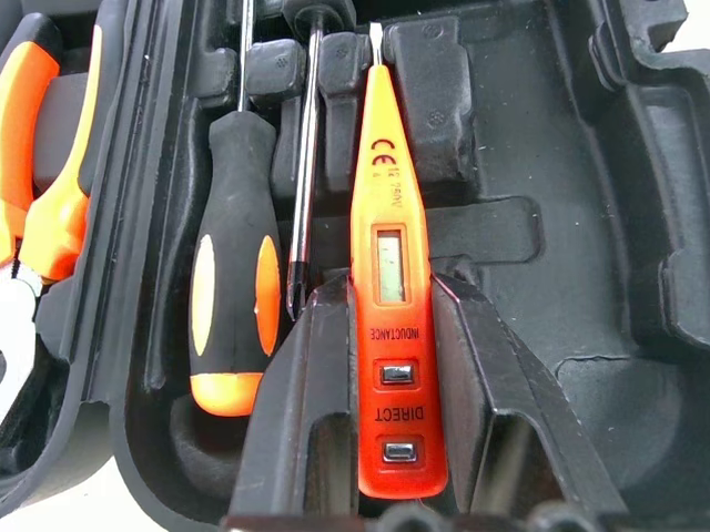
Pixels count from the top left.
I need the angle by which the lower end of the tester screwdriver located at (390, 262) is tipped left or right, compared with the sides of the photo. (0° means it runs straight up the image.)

right by 4°

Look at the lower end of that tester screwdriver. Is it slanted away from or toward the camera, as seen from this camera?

toward the camera

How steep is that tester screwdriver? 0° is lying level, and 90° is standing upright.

7°

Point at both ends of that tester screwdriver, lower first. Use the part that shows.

(406, 498) and (373, 24)

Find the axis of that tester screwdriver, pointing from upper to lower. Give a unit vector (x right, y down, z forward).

[0.03, 0.91, -0.42]

